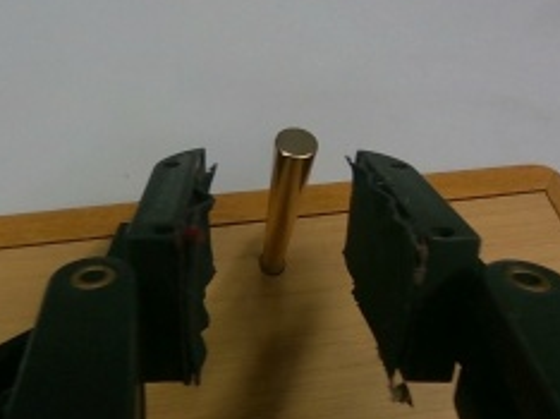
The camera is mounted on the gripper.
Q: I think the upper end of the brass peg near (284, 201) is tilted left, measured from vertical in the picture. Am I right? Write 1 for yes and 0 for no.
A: 0
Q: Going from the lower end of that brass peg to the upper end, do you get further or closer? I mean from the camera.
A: Closer
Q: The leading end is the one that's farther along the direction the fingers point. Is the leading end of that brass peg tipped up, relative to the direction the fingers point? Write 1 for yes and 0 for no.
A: 0
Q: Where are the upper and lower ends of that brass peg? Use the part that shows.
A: (298, 128) and (269, 274)
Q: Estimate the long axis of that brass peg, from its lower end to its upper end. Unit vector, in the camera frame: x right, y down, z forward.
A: [0.12, -0.63, -0.77]
